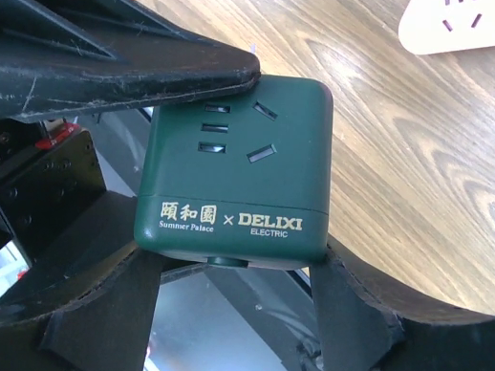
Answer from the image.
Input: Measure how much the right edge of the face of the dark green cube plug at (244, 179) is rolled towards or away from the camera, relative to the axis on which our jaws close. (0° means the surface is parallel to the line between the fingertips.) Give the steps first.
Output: Normal (right, down, forward): x=0.02, y=-0.23, z=-0.97
Line between the fingertips: x=1.00, y=-0.01, z=-0.01
Result: 2° away
